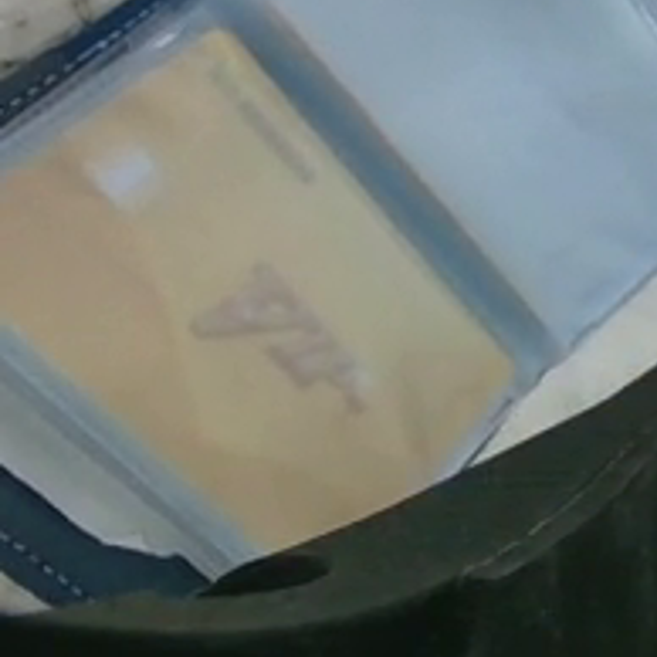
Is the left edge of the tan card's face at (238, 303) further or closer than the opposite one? Closer.
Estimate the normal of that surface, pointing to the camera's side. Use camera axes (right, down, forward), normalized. (0.51, 0.01, -0.86)
